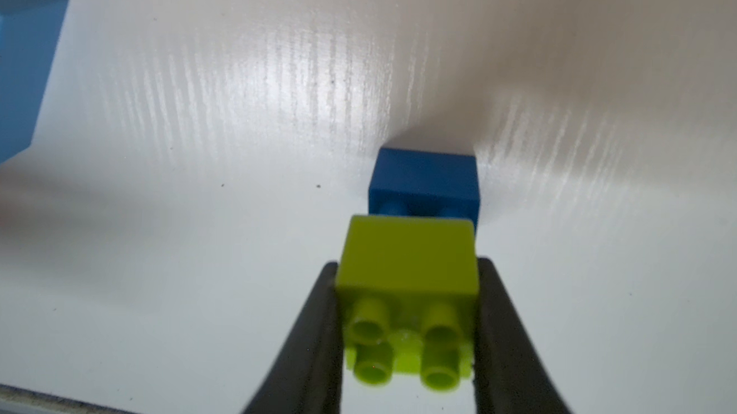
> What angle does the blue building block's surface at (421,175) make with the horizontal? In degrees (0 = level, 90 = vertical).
88°
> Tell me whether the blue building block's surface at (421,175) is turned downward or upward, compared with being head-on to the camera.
up
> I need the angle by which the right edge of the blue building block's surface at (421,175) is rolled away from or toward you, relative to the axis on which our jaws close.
away by 6°
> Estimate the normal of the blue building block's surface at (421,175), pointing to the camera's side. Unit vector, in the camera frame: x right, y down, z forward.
(0.06, -0.73, -0.68)
